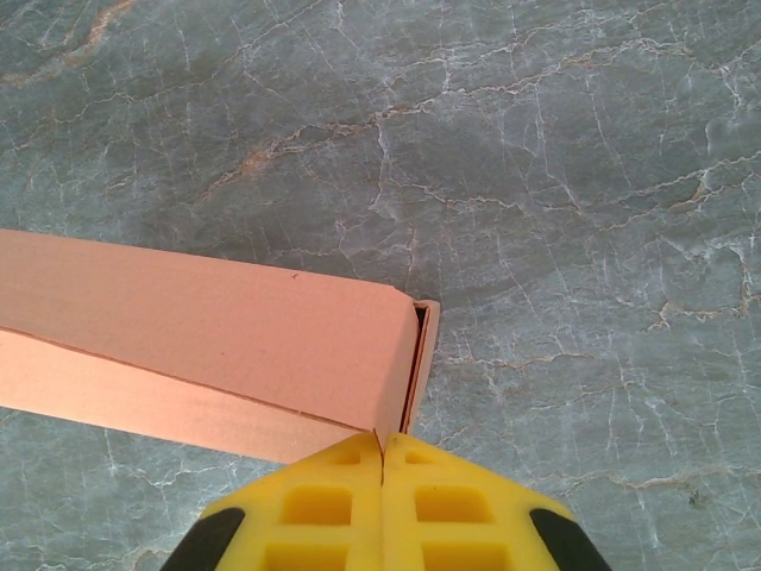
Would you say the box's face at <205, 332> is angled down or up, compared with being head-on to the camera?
Up.
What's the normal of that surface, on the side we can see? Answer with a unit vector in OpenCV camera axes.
[0.02, -0.75, -0.66]
